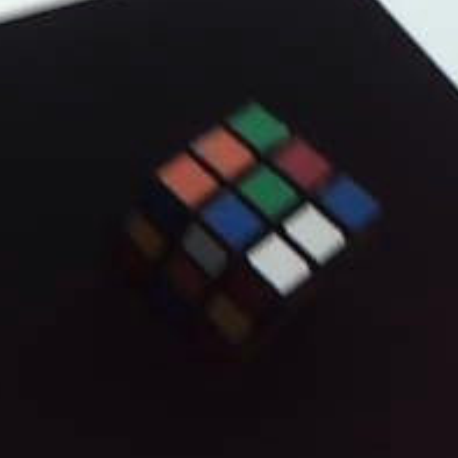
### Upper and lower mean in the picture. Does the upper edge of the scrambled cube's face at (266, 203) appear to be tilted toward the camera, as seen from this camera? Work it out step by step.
Normal (right, down, forward): x=0.32, y=-0.49, z=-0.81
Result: no

